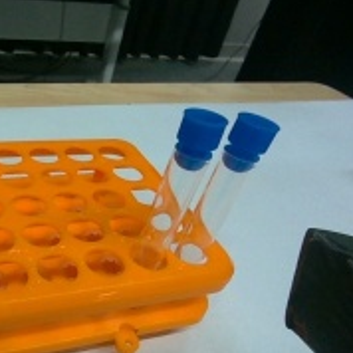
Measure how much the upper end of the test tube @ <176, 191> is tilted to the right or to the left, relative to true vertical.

0 degrees

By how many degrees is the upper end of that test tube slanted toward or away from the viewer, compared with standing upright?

Toward the viewer by 2 degrees

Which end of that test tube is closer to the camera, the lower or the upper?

The upper end

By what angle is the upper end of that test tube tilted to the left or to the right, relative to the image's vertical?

To the right by 23 degrees

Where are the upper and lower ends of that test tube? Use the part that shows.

<210, 111> and <144, 267>

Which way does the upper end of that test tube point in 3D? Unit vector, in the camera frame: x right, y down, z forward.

[0.30, -0.80, -0.52]

